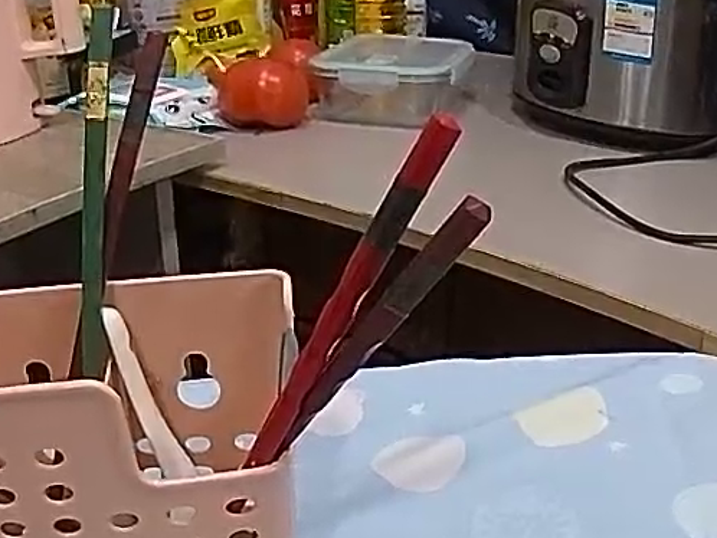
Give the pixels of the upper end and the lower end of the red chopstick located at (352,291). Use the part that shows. (450,116) and (254,469)
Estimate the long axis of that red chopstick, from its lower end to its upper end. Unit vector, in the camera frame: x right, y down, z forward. (0.42, -0.77, -0.48)
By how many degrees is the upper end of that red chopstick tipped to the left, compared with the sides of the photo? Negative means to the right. -29
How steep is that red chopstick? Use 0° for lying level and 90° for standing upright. 63°
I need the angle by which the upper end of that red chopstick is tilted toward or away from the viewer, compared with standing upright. 7° toward
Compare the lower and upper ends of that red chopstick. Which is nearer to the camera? upper
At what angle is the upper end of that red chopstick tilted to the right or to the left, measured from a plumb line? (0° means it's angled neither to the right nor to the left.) 26° right
